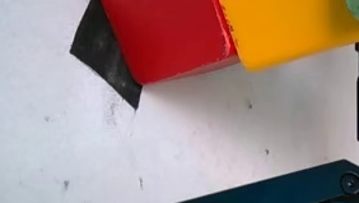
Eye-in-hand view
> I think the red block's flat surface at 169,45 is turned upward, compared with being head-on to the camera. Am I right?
no
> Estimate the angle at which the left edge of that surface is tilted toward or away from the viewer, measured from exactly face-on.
away from the viewer by 37 degrees
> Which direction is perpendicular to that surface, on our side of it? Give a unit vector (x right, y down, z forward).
[-0.58, 0.26, -0.77]
